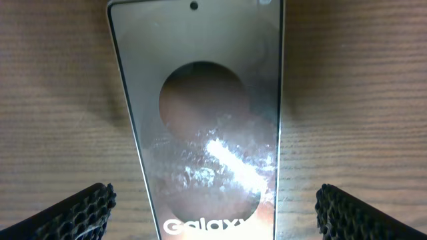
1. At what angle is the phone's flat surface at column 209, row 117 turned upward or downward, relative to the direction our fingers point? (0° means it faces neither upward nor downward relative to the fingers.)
4 deg up
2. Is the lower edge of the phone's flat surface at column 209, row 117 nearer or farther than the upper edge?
farther
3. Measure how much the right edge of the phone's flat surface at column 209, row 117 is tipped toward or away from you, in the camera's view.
1 deg toward
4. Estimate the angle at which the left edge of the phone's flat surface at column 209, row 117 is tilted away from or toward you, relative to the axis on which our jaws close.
1 deg toward
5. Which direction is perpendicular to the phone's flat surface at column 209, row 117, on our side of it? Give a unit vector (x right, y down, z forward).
x=0.01, y=0.38, z=-0.93
